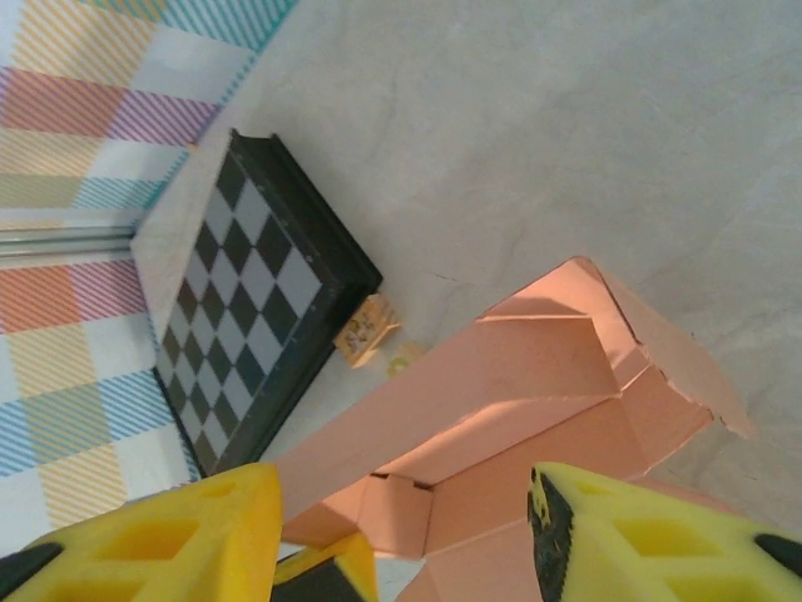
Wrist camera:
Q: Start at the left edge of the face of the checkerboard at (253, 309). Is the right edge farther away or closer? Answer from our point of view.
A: closer
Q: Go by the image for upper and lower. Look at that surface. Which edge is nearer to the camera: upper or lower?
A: upper
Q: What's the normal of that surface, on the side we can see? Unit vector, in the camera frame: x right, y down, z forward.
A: [-0.67, 0.15, -0.73]
